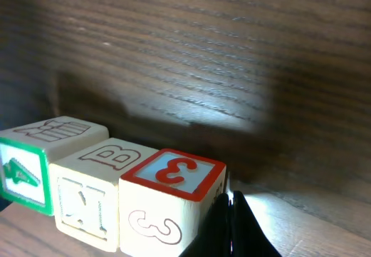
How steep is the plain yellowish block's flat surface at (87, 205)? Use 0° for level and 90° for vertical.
5 deg

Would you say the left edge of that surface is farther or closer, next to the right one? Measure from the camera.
Farther

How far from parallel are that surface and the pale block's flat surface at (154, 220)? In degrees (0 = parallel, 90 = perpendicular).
2 deg

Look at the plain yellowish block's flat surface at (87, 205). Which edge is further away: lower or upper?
The lower edge

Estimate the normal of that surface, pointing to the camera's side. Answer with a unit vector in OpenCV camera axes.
(-0.47, 0.21, -0.86)

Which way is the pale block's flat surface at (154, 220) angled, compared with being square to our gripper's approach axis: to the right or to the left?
To the left

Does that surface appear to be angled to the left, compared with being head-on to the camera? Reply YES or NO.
YES

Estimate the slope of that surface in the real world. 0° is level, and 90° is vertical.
3 deg

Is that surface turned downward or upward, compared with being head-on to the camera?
Downward

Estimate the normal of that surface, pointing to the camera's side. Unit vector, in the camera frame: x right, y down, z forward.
(-0.44, 0.21, -0.87)

